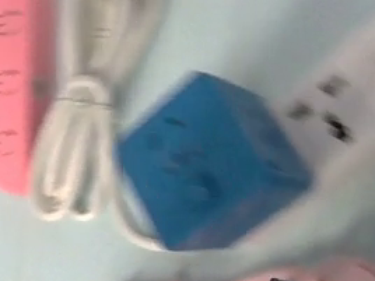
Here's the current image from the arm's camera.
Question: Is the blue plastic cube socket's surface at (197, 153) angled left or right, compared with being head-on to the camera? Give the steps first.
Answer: Normal (right, down, forward): x=-0.50, y=-0.14, z=-0.86
Result: Left

